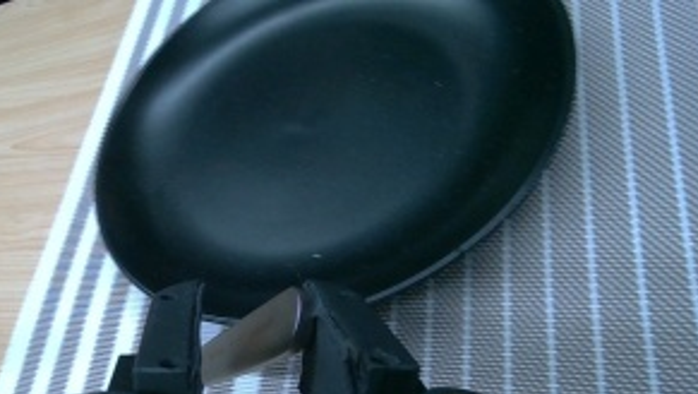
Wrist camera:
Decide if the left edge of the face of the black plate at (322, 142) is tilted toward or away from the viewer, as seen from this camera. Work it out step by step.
Normal (right, down, forward): [-0.23, -0.54, -0.81]
Result: Away.
